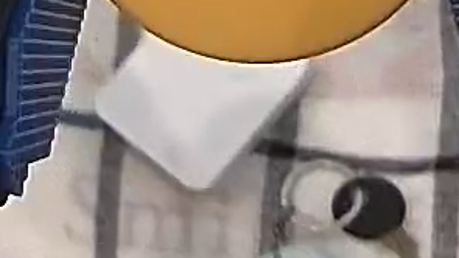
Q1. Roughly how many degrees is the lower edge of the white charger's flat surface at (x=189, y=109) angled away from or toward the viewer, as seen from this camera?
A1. 3° toward the viewer

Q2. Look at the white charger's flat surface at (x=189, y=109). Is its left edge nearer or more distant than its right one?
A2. more distant

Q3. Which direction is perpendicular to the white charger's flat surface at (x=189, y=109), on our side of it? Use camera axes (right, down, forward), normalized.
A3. [-0.17, -0.03, -0.99]

